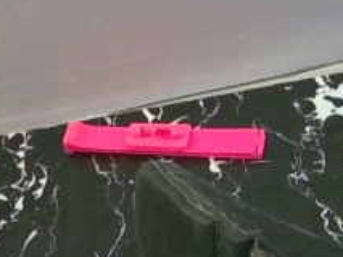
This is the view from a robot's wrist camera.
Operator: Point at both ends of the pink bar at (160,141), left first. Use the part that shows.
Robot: (63,137) and (264,145)
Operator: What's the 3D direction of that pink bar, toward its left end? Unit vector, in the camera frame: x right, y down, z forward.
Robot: [-0.97, -0.02, 0.23]
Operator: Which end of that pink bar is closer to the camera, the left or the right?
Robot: right
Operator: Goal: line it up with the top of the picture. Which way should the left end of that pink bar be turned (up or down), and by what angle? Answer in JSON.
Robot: {"turn": "down", "degrees": 2}
